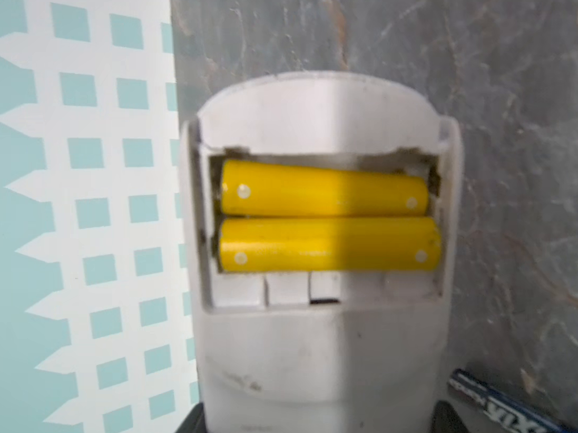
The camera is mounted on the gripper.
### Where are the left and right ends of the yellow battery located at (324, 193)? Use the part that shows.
(220, 189) and (428, 196)

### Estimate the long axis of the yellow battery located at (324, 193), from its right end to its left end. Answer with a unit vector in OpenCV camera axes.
x=-1.00, y=-0.03, z=-0.01

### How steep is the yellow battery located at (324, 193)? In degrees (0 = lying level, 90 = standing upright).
59 degrees

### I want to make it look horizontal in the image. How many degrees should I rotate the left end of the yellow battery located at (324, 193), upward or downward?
Turn it 2 degrees downward

